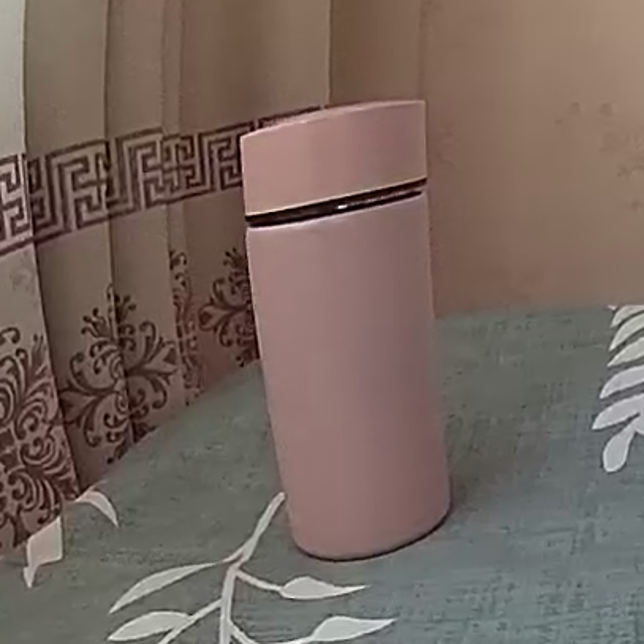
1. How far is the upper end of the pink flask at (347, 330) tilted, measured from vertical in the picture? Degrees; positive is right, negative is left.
-5
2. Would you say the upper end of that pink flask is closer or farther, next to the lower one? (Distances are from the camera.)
closer
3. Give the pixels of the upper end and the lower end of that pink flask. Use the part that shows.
(336, 105) and (377, 555)
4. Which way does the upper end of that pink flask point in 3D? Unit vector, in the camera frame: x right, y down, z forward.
x=-0.16, y=-0.96, z=-0.22
